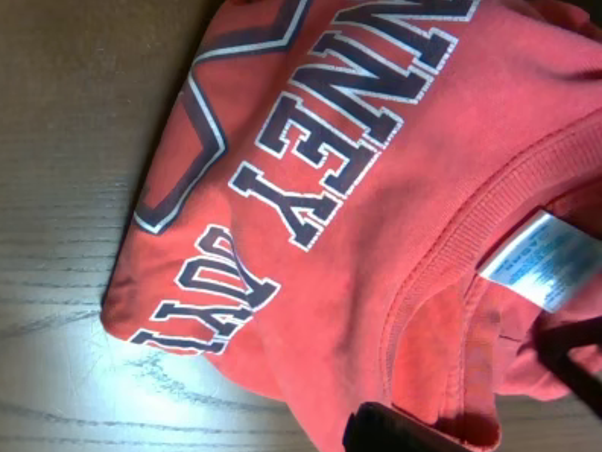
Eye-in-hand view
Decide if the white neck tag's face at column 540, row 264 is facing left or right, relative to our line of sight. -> Right
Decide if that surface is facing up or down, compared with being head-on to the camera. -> Down
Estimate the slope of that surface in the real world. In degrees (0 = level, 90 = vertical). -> 9 degrees
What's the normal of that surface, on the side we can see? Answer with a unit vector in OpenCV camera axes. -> [0.21, 0.34, -0.92]
